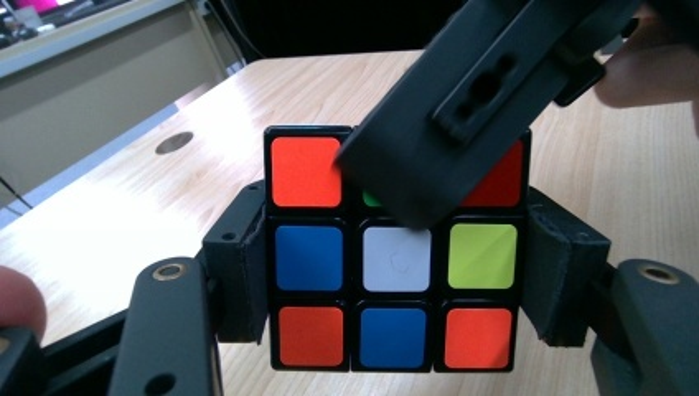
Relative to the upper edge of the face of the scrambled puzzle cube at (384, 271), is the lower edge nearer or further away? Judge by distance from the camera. further away
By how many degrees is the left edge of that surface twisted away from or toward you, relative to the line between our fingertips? 1° away from me
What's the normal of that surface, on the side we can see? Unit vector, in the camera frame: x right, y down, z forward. [-0.02, 0.12, -0.99]
